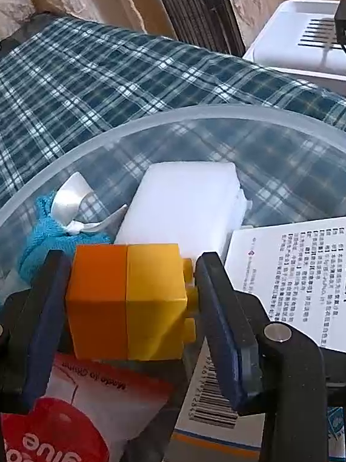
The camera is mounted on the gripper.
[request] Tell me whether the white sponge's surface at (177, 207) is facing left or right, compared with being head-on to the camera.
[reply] left
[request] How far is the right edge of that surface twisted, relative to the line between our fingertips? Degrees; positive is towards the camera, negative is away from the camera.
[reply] 20
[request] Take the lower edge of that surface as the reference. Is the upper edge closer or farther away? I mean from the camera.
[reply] farther away
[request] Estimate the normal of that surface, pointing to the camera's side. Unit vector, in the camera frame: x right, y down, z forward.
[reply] [-0.26, -0.55, -0.79]
